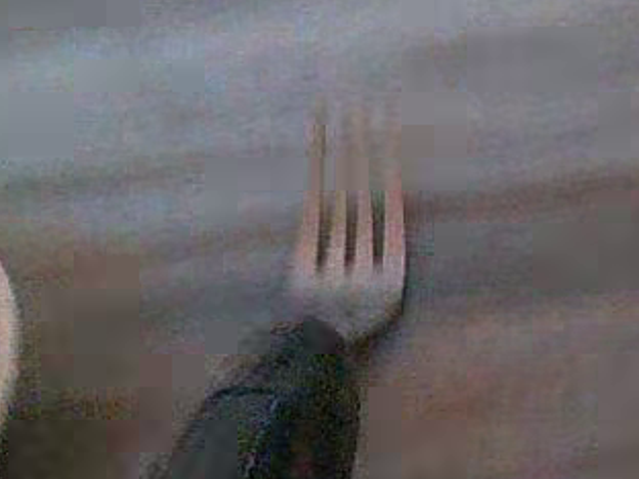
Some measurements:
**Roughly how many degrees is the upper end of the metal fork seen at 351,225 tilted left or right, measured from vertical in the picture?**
Right by 6 deg.

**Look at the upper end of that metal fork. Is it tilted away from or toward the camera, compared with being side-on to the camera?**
Away from the camera.

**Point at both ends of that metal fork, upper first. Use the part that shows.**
364,104 and 338,343

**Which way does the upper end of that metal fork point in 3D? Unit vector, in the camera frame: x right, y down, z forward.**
[0.10, -0.62, 0.78]

